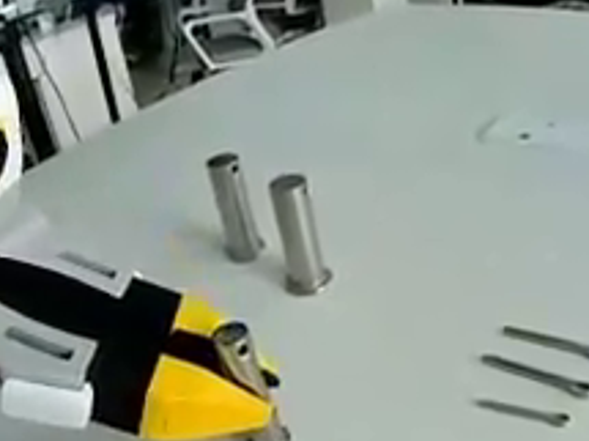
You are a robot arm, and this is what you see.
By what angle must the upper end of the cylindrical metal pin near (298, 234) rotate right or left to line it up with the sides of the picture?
Turn it 12 degrees right.
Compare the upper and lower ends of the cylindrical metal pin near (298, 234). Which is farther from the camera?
The lower end.
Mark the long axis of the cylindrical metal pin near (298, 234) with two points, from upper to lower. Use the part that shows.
(286, 175) and (311, 294)
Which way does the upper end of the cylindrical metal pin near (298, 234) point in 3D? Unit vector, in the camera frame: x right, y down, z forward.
(-0.18, -0.87, -0.45)
